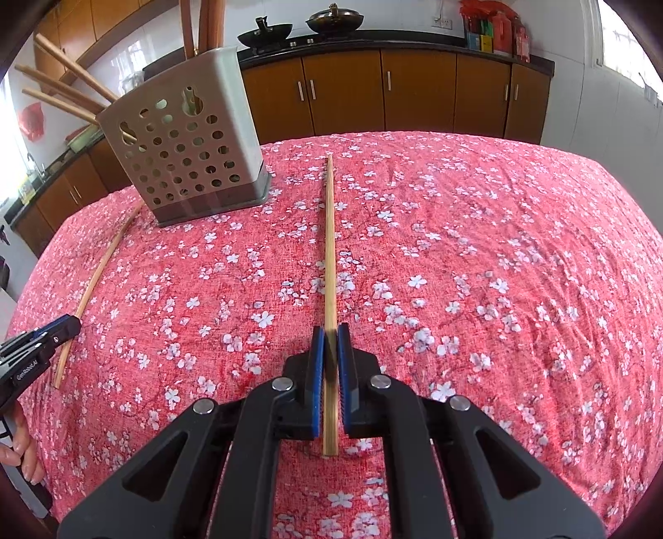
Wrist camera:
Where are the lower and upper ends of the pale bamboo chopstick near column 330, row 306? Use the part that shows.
column 332, row 455 and column 329, row 154
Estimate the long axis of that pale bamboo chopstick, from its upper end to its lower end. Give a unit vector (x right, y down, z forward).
[0.01, 0.76, -0.65]
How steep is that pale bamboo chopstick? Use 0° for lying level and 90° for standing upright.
0°
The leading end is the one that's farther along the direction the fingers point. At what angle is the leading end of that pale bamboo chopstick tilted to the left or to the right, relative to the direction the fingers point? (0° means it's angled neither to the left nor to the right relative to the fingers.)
to the left by 1°
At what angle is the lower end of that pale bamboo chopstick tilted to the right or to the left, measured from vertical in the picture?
0°
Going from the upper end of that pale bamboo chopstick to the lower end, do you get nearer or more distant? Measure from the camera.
nearer
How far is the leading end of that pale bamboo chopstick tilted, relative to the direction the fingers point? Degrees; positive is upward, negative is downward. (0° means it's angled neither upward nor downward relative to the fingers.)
35
